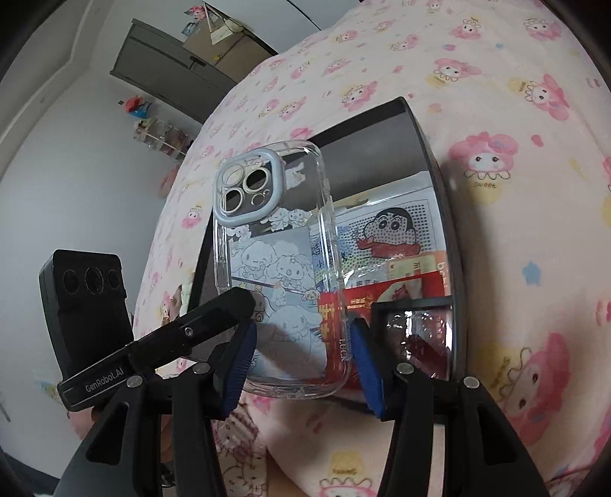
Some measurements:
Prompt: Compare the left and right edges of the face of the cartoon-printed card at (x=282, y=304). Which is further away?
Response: Left

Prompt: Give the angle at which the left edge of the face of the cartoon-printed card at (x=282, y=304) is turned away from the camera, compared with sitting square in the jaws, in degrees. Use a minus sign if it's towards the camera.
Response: 15

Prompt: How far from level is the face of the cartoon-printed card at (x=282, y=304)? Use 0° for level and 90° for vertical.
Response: 29°

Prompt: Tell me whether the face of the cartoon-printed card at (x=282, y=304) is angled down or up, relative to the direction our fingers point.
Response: Up

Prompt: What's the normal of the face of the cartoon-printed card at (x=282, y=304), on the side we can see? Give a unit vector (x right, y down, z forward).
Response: (-0.25, -0.17, -0.95)

